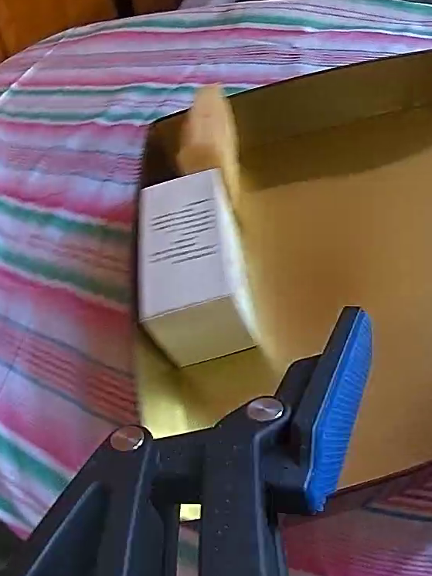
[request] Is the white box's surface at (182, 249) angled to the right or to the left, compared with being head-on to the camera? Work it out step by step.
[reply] Normal (right, down, forward): (-0.31, -0.54, -0.78)
Result: To the left
